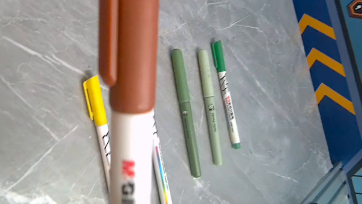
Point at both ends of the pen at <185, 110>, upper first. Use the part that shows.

<175, 48> and <196, 177>

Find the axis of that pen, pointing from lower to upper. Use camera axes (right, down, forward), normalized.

(-0.16, -0.99, -0.04)

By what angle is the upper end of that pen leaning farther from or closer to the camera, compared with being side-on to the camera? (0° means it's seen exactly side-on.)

4° closer to the camera.

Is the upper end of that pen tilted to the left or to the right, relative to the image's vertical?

To the left.

